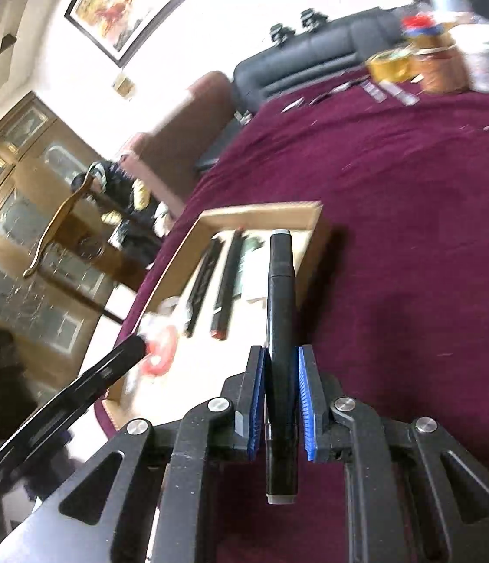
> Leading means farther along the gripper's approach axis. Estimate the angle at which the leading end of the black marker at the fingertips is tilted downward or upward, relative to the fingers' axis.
45 deg up
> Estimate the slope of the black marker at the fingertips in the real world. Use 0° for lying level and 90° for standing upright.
2 deg
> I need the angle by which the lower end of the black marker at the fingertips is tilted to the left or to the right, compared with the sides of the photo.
0 deg
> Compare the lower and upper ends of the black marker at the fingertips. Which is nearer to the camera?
lower
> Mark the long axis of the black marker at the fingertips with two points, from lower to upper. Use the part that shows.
column 282, row 504 and column 281, row 229
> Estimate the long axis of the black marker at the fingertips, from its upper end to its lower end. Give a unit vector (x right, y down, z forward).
[-0.07, 0.85, -0.52]
